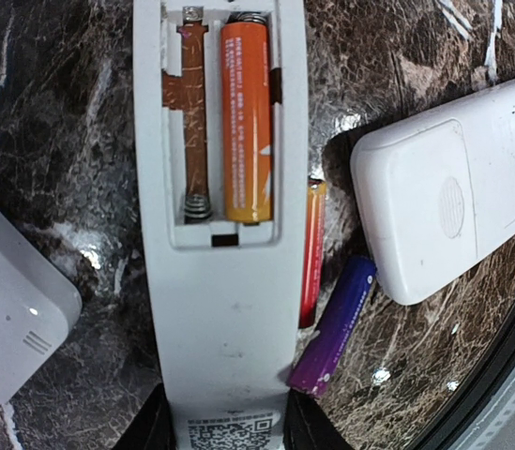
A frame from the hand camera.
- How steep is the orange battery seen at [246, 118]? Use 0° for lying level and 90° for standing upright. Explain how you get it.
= Ends: lower [246, 222]; upper [245, 13]
Axis, upper to lower (right, down, forward): [-0.02, 0.97, 0.26]
Up: [0.22, 0.25, -0.94]
Result: 0°
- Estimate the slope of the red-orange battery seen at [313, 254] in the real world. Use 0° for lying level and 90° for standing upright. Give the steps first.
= Ends: upper [318, 180]; lower [306, 328]
Axis, lower to upper (right, down, forward): [0.03, -0.98, -0.19]
Up: [0.22, 0.25, -0.94]
Result: 4°
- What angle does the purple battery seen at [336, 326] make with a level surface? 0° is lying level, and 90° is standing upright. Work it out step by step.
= Ends: lower [303, 393]; upper [364, 258]
Axis, upper to lower (right, down, forward): [-0.47, 0.76, -0.46]
Up: [0.22, 0.25, -0.94]
Result: 31°
